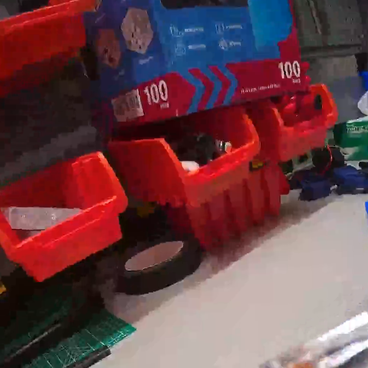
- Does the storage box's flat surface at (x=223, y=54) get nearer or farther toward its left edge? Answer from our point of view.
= nearer
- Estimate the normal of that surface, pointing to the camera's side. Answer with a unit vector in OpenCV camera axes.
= x=0.56, y=0.00, z=-0.83
